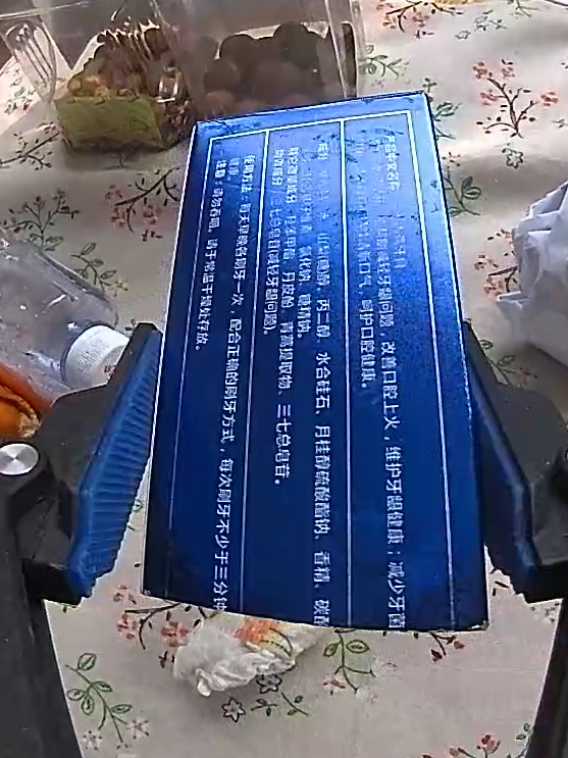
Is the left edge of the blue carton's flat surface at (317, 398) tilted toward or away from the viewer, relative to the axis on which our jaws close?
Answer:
away from the viewer
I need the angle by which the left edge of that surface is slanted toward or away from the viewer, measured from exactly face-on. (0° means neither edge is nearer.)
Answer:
14 degrees away from the viewer
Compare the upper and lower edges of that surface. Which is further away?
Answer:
the upper edge
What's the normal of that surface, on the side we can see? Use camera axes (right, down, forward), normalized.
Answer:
x=-0.28, y=-0.33, z=-0.90
